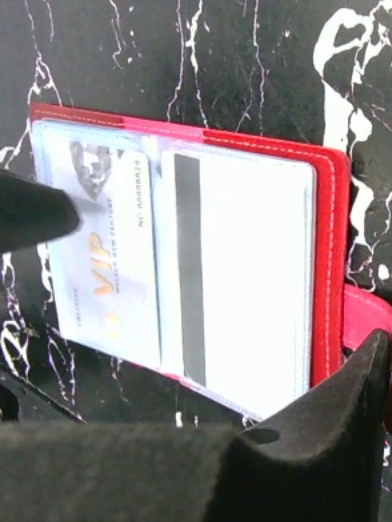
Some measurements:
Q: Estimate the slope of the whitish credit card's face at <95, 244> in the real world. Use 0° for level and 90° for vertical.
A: 3°.
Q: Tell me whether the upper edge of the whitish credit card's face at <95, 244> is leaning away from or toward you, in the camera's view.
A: Toward me.
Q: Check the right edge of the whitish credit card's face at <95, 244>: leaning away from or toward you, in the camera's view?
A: Toward me.
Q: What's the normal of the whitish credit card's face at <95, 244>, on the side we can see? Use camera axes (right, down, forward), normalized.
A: x=-0.73, y=0.22, z=-0.65
